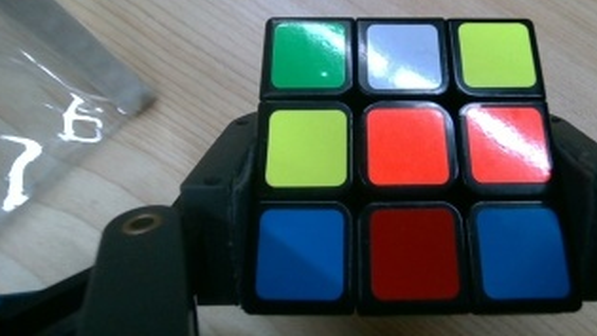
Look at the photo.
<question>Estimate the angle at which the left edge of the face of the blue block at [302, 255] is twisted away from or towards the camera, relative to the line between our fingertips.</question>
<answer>Away by 2 degrees.</answer>
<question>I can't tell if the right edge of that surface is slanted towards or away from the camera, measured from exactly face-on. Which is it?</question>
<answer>Towards.</answer>
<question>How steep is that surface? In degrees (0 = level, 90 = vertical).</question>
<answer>4 degrees.</answer>
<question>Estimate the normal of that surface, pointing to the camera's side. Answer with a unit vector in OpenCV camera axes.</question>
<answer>[-0.16, -0.26, -0.95]</answer>
